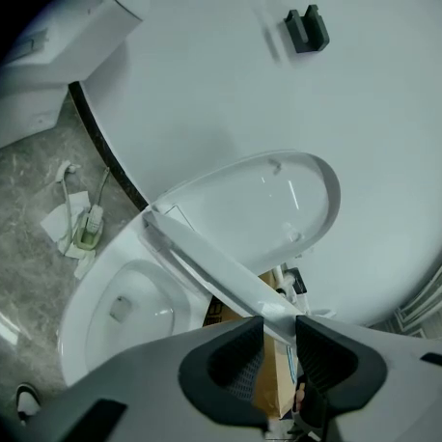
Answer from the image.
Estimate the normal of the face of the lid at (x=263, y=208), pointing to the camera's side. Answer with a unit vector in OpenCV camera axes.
x=-0.10, y=0.43, z=-0.90
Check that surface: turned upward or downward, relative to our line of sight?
down
